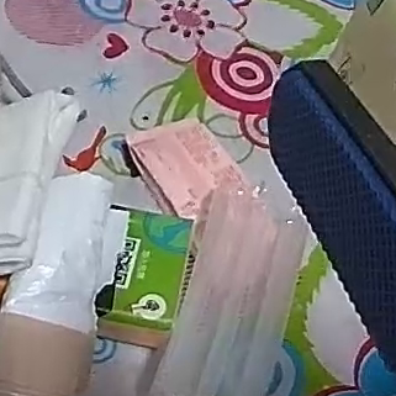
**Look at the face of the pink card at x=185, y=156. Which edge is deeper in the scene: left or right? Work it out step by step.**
Normal (right, down, forward): (0.20, -0.66, -0.73)
Result: The right edge

